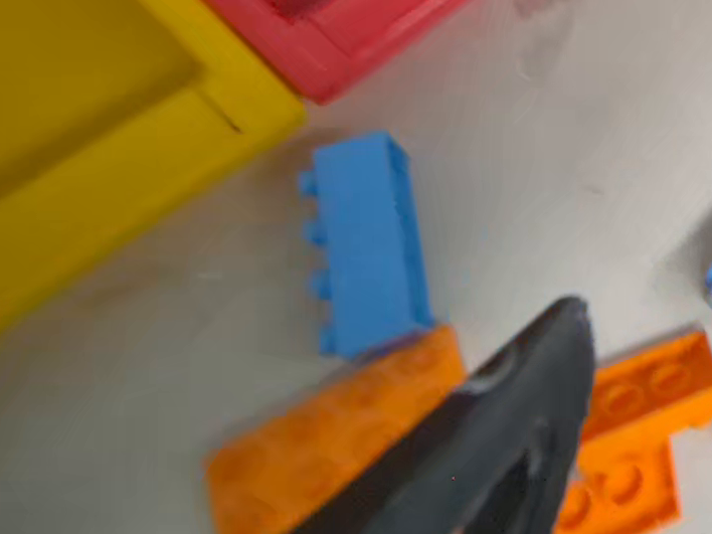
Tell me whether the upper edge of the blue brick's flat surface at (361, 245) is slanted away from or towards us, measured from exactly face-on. Away from us.
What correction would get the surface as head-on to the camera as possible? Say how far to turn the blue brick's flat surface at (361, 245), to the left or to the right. Turn it 16° to the right.
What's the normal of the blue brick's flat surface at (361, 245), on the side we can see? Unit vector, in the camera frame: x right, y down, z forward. [-0.28, -0.14, -0.95]
